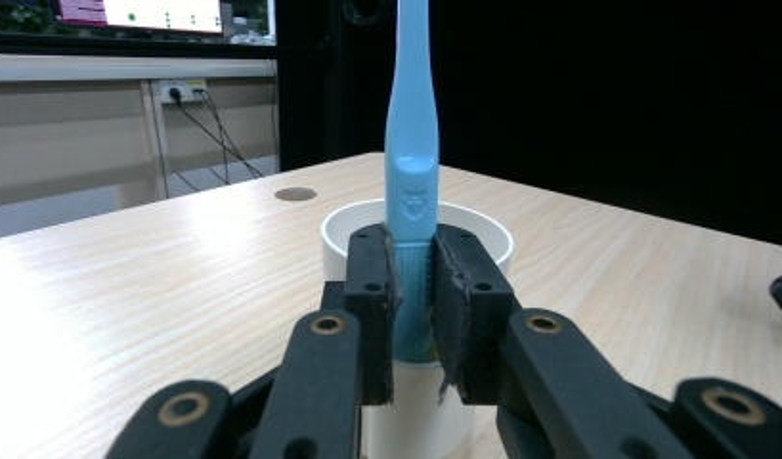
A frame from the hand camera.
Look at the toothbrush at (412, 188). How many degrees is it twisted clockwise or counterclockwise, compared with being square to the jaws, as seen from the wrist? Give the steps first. Ends: upper (410, 0); lower (414, 362)
Axis, lower to upper (right, down, forward): (-0.01, -1.00, -0.08)
Fingers: (-0.03, -0.30, 0.95)
Result: 1° counterclockwise.
